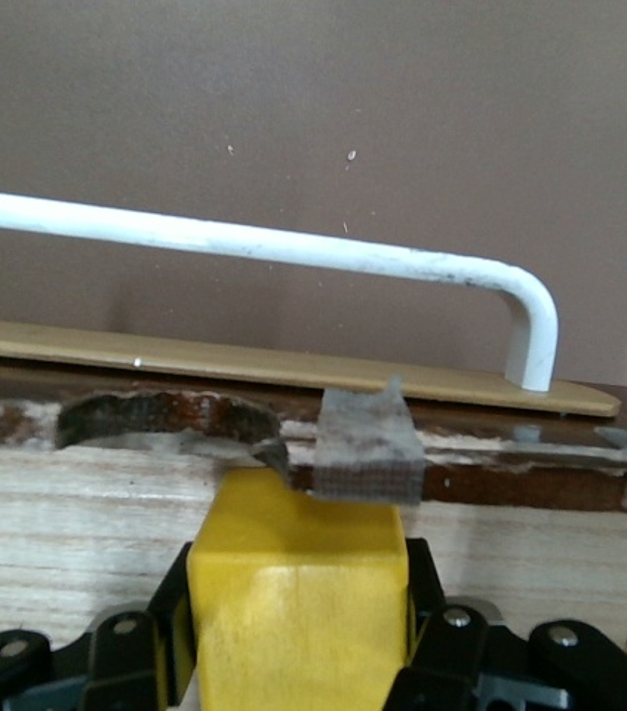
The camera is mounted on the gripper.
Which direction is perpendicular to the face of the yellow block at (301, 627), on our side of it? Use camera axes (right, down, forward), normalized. (-0.03, 0.15, -0.99)
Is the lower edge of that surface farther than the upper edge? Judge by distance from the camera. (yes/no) yes
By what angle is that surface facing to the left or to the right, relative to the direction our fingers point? to the right by 1°
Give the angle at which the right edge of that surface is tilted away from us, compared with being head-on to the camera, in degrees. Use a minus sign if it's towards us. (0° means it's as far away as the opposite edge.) -3
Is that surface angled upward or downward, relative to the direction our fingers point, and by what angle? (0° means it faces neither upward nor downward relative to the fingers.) downward by 2°
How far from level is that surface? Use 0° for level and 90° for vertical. 8°
